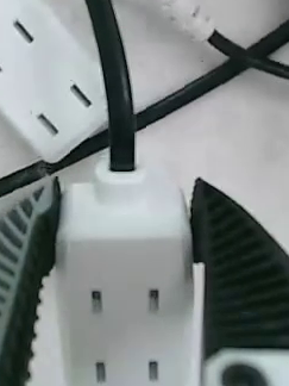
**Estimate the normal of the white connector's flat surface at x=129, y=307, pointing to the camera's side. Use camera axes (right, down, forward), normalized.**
[0.01, 0.45, -0.89]

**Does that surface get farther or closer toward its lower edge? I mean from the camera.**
Farther.

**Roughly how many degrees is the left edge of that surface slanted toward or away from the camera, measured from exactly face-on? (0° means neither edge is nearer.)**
Away from the camera by 2°.

